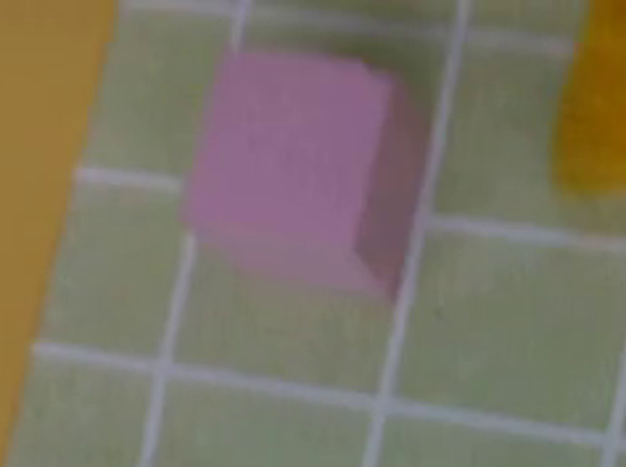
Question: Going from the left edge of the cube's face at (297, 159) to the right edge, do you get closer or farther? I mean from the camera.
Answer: Closer

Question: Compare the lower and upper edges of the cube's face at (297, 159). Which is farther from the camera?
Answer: Upper

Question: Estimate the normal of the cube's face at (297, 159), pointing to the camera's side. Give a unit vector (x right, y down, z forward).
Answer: (-0.26, -0.34, -0.90)

